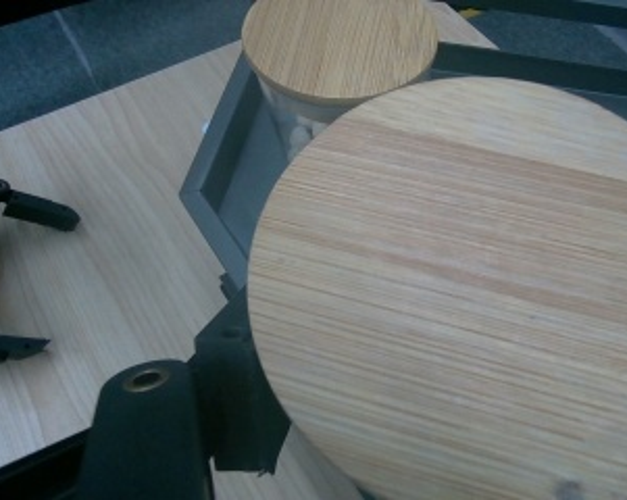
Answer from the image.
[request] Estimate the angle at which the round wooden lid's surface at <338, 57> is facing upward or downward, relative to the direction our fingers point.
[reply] 45 deg upward
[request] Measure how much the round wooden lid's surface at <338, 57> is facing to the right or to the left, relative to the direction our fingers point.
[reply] 5 deg to the right
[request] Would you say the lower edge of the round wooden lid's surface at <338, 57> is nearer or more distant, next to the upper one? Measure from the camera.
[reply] nearer
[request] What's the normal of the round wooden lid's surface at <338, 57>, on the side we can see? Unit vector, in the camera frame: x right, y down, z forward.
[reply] (-0.14, -0.45, -0.88)
